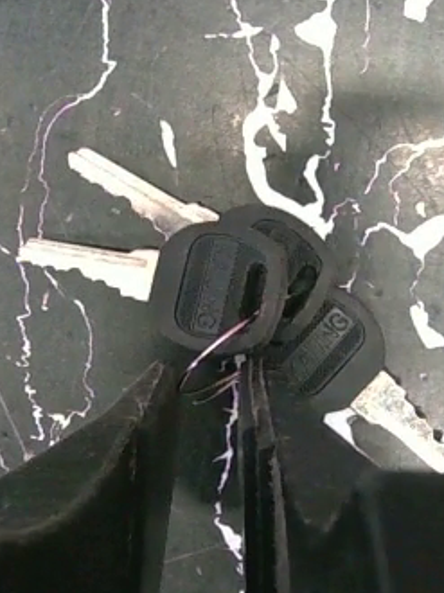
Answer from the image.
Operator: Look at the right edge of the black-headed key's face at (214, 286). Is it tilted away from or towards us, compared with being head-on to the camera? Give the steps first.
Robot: Normal (right, down, forward): [-0.21, 0.06, -0.98]
Result: Towards us
